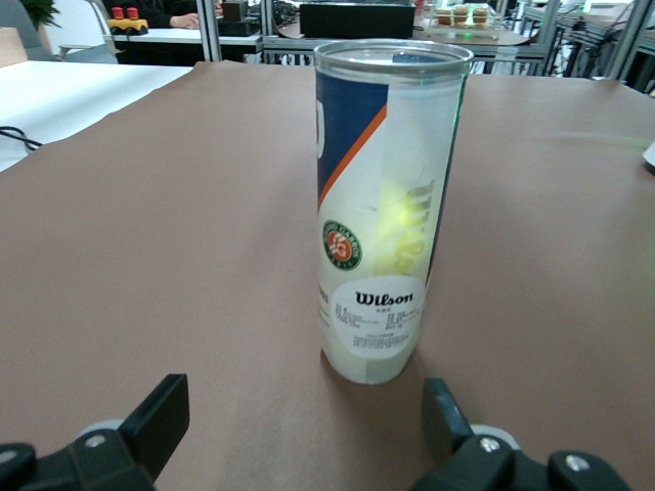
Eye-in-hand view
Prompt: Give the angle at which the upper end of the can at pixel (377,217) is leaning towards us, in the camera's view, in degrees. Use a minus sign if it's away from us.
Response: 36

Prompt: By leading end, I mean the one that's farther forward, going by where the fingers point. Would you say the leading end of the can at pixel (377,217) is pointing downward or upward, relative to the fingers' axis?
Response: Down

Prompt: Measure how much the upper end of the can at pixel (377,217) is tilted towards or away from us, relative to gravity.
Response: 0°

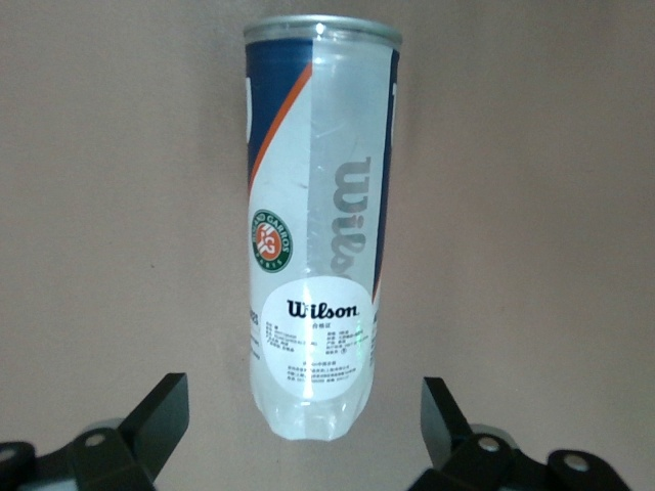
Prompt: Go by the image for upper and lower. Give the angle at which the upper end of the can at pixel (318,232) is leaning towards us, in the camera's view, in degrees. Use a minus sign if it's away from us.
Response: 19

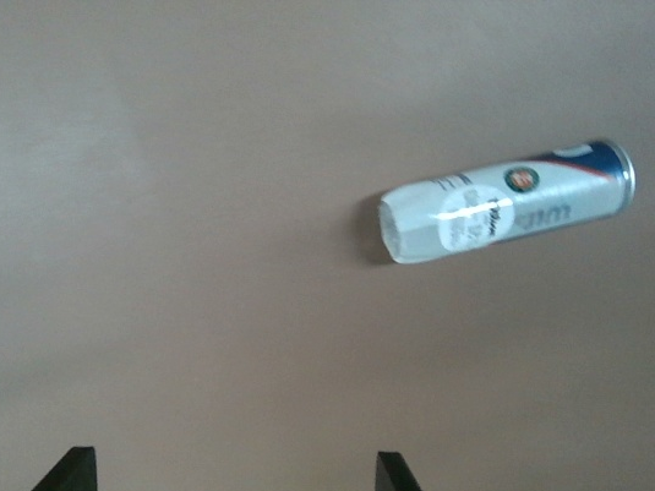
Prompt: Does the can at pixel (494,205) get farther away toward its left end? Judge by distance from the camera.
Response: No

